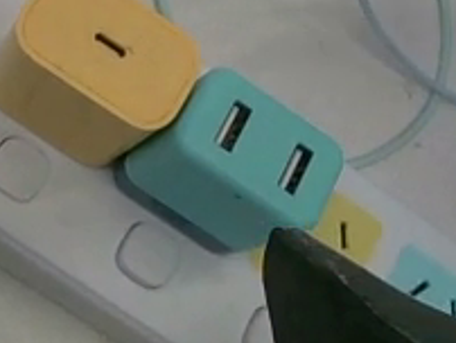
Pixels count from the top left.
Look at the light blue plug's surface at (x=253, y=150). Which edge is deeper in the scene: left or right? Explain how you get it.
Normal (right, down, forward): (0.42, -0.20, -0.89)
Result: right
